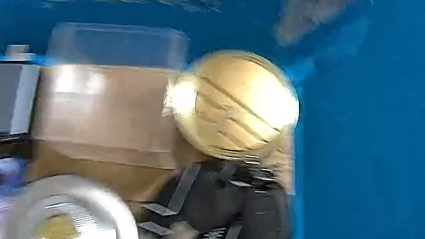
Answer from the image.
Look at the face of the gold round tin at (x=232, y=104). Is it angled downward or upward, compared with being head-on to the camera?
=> Upward
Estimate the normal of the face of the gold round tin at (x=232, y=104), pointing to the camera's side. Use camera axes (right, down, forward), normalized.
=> x=-0.01, y=-0.25, z=-0.97
